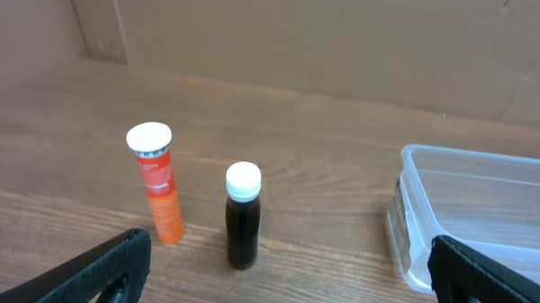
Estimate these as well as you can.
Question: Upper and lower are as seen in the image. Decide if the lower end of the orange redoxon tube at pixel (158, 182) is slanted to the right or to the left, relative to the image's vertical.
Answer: Right

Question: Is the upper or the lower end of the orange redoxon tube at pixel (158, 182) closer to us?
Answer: Upper

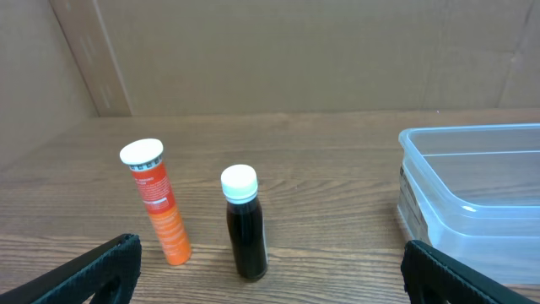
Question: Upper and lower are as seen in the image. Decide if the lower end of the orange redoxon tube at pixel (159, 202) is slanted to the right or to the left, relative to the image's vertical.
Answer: Right

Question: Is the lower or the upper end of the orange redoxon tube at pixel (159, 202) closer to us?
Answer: Upper

